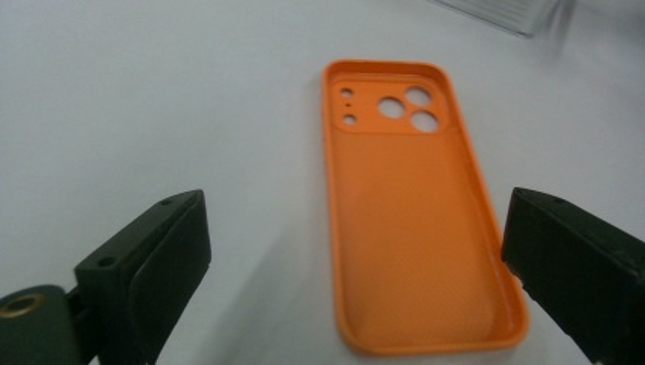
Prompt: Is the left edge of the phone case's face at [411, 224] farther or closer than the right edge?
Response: Closer

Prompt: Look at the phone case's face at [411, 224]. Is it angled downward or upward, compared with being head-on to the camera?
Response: Up

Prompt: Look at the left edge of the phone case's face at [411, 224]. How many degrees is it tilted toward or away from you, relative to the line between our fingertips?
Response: Toward by 6°

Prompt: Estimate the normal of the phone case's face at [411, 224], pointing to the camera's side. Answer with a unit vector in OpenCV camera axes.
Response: x=0.11, y=-0.53, z=-0.84

